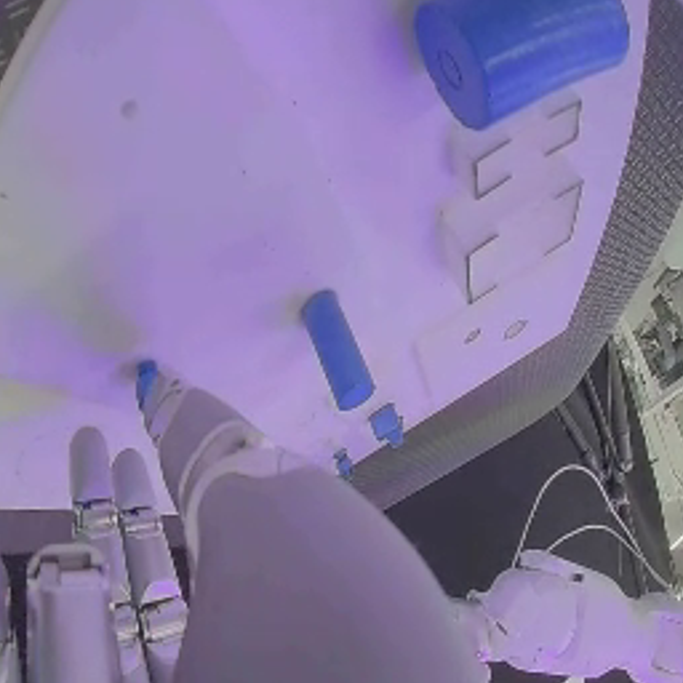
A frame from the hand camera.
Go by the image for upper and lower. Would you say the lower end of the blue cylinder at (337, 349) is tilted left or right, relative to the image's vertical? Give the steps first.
Ends: lower (360, 404); upper (313, 295)
Result: Right.
